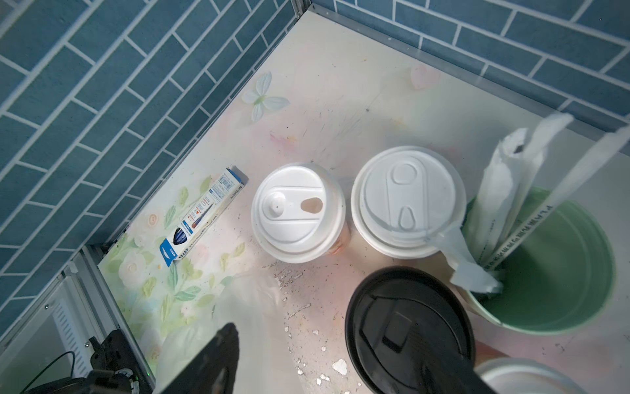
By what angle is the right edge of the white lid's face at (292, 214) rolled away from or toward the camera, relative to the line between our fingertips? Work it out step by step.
Normal (right, down, forward): [-0.29, -0.32, -0.90]
Line between the fingertips: [1.00, 0.01, -0.02]
Result: 16 degrees toward the camera.
